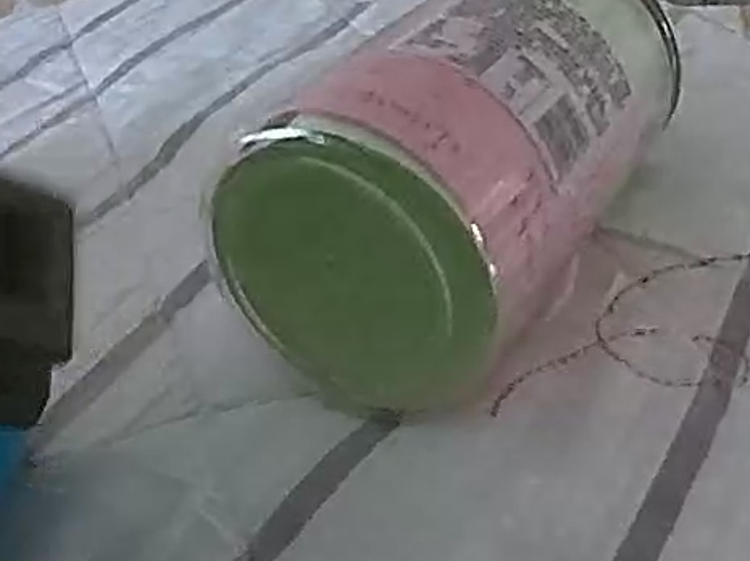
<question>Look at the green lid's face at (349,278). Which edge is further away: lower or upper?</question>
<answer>Lower.</answer>
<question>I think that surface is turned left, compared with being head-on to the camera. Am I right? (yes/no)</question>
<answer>Yes.</answer>
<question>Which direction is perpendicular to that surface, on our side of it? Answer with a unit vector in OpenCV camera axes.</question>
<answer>x=-0.47, y=0.51, z=-0.72</answer>
